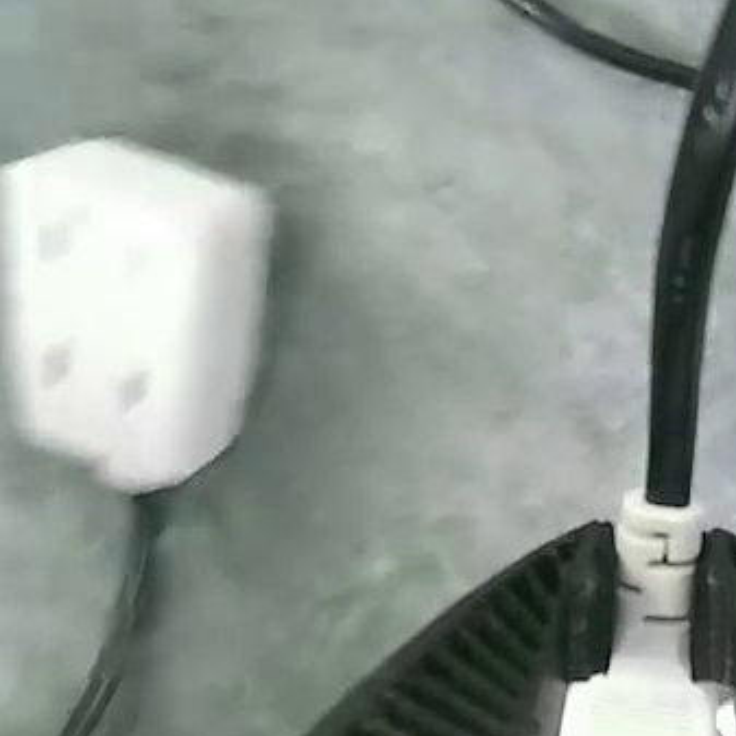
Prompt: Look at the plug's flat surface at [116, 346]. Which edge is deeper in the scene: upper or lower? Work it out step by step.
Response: Normal (right, down, forward): x=-0.31, y=0.35, z=-0.89
Result: lower

